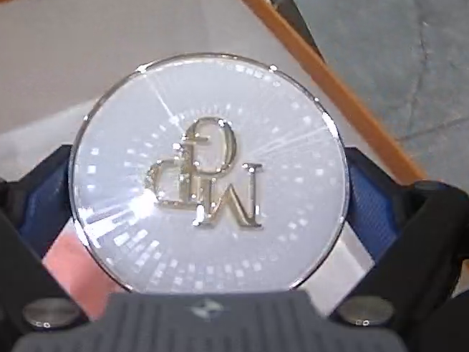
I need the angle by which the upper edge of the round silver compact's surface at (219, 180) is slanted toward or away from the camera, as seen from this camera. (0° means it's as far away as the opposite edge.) 7° away from the camera.
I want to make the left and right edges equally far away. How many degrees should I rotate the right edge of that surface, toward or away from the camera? Turn it 4° toward the camera.
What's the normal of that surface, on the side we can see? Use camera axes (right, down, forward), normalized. x=0.10, y=-0.13, z=-0.99
